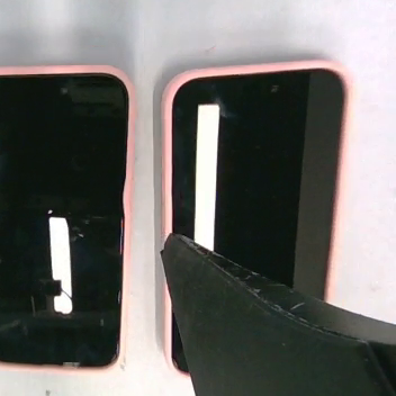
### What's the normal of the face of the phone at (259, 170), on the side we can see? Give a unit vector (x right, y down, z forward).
[0.23, 0.29, -0.93]

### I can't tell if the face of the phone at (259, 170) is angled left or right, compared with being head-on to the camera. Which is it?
right

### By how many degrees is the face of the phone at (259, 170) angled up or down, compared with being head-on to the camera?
down by 14°

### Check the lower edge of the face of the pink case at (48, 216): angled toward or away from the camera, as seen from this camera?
away from the camera

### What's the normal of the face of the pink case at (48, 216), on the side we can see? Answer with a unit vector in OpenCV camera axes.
[0.21, 0.30, -0.93]

